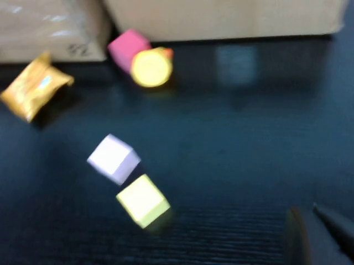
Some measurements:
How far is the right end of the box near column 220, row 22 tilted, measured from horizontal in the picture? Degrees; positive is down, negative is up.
-1

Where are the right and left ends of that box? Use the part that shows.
column 345, row 19 and column 107, row 24

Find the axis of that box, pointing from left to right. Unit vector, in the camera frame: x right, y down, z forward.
(0.99, 0.03, -0.14)

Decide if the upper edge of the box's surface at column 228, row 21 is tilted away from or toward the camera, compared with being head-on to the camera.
toward

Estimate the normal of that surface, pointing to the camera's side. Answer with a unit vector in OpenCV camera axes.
(-0.08, 0.90, -0.42)

